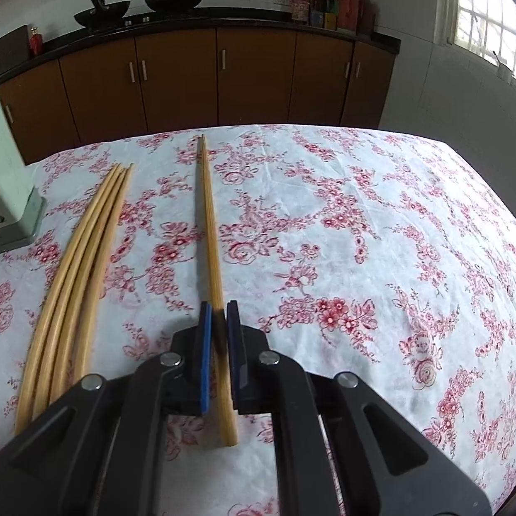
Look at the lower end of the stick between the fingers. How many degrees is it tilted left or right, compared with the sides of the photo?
5 degrees right
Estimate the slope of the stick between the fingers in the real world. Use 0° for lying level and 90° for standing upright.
1 degree
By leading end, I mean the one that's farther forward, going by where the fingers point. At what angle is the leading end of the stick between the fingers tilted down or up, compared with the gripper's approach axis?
35 degrees up
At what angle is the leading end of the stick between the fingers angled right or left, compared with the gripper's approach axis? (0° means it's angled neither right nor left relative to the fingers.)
5 degrees left
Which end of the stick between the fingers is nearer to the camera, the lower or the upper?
lower
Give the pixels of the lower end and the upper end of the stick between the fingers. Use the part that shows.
x=229, y=446 and x=204, y=134
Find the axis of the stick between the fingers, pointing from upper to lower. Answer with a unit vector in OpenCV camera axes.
x=0.17, y=0.78, z=-0.60
